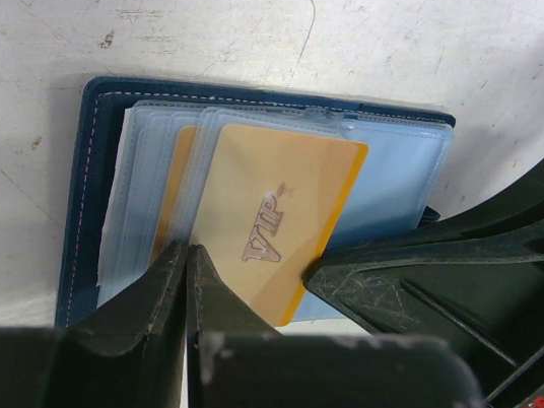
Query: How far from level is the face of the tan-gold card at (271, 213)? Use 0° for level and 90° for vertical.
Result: 8 deg
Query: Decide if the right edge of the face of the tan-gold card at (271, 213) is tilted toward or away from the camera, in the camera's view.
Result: away from the camera
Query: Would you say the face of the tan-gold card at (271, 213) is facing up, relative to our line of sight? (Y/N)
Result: N
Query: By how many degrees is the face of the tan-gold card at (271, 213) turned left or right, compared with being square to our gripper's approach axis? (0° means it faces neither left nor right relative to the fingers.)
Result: 19 deg right
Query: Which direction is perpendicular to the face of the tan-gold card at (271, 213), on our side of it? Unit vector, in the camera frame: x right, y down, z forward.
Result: (0.42, 0.52, -0.74)
